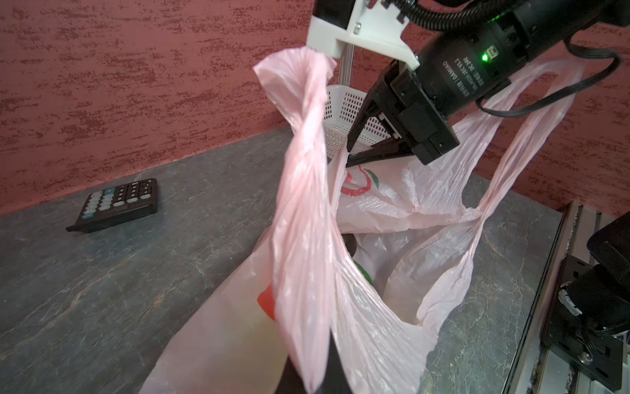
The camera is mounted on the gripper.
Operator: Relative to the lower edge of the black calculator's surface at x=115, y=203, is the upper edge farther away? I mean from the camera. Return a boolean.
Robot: True
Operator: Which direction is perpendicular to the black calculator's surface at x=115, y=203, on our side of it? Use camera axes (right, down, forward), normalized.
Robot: (0.01, -0.81, -0.58)
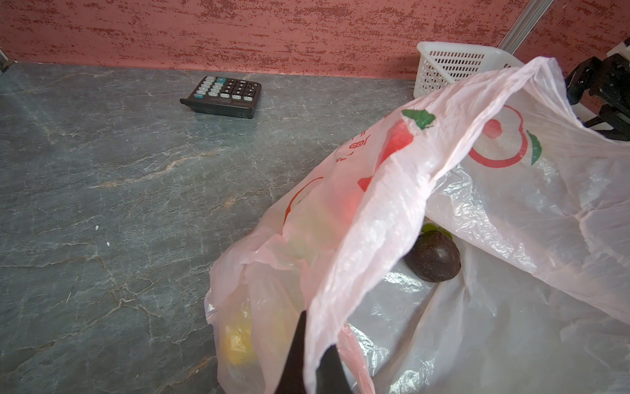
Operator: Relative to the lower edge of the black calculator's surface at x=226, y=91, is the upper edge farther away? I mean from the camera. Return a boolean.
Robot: True
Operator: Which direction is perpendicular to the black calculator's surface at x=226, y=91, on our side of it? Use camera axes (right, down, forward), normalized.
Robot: (0.16, -0.67, -0.72)
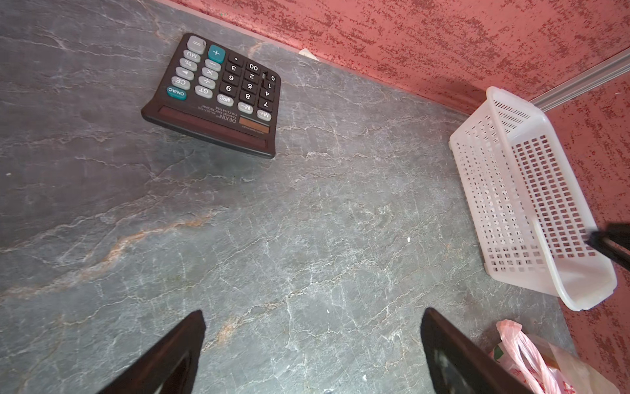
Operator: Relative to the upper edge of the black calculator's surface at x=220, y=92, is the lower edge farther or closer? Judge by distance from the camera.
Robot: Closer.
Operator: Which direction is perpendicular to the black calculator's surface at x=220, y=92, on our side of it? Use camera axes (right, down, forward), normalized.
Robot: (0.47, -0.40, -0.79)
